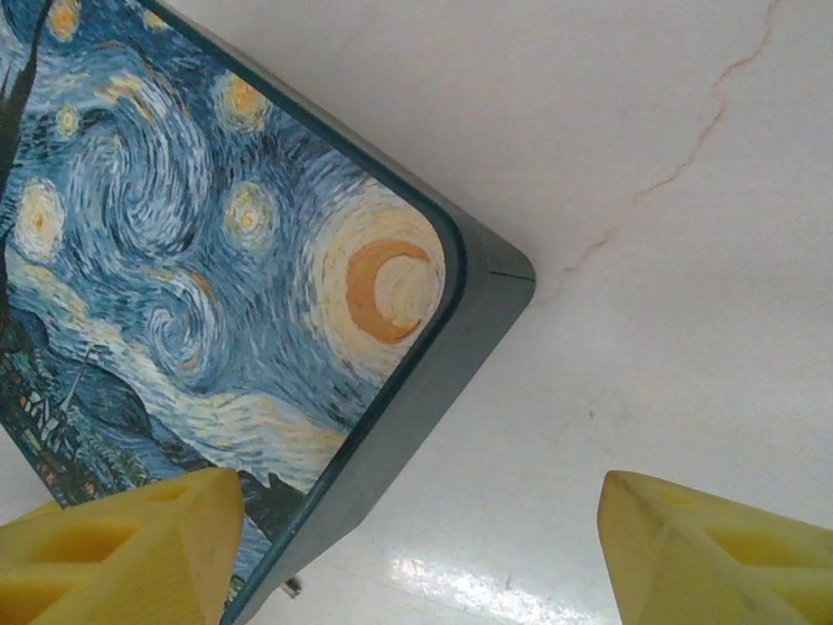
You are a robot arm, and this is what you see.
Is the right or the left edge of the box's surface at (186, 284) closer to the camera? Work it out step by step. Normal (right, down, forward): x=-0.40, y=0.03, z=-0.91
Result: right
